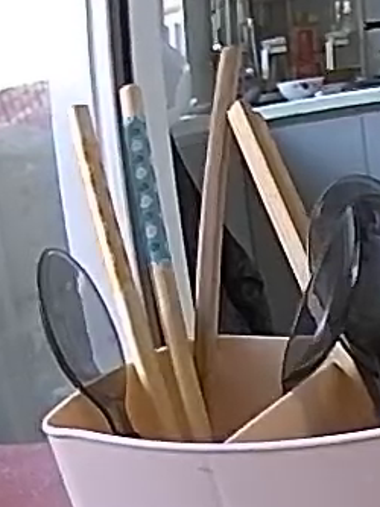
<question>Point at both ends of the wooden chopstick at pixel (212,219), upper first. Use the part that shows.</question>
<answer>(231,46) and (204,395)</answer>
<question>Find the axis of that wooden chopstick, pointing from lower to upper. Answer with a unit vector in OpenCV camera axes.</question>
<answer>[0.03, -0.96, 0.29]</answer>
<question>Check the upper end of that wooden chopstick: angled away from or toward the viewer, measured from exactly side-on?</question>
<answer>Away.</answer>
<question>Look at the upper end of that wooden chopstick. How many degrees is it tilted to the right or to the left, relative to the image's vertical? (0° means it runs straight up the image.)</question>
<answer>Right by 4°.</answer>
